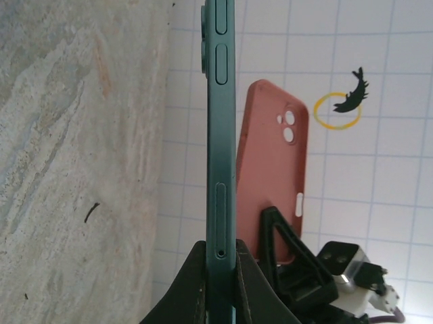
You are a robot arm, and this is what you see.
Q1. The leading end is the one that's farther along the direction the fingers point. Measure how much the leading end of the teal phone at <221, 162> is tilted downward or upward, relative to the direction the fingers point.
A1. 62 degrees upward.

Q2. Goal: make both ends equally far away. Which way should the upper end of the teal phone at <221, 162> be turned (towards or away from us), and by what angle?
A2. Turn it 1 degree towards us.

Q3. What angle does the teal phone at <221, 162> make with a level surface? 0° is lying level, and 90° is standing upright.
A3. 5 degrees.

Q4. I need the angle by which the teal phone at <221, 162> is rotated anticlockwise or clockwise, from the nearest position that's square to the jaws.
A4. 0 degrees.

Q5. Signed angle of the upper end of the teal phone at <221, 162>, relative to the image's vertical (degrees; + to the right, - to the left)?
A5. 0

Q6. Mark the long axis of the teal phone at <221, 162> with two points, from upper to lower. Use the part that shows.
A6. <220, 0> and <222, 323>

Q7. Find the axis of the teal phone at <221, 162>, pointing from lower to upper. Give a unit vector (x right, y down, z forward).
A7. [0.00, -1.00, 0.02]

